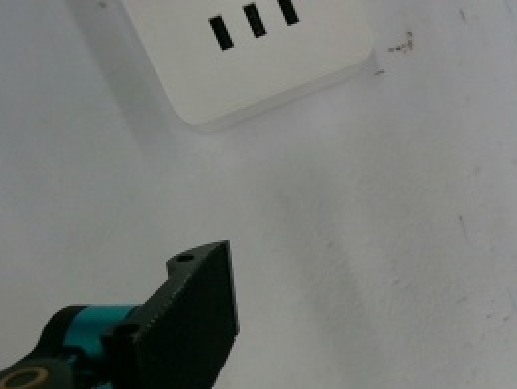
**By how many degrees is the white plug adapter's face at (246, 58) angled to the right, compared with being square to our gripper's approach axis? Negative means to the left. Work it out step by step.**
Normal (right, down, forward): x=-0.03, y=0.02, z=-1.00
Fingers: x=0.21, y=-0.21, z=0.95
Result: 11

